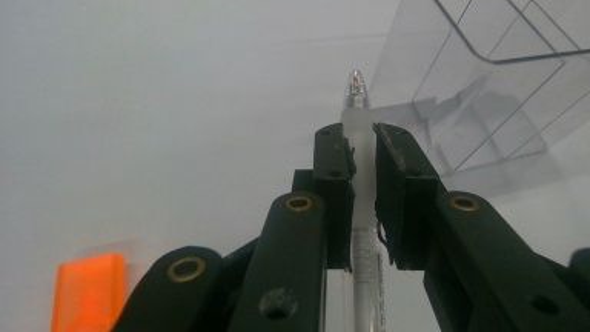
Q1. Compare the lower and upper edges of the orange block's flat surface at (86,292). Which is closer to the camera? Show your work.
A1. Normal (right, down, forward): [0.11, -0.50, -0.86]
Result: Lower

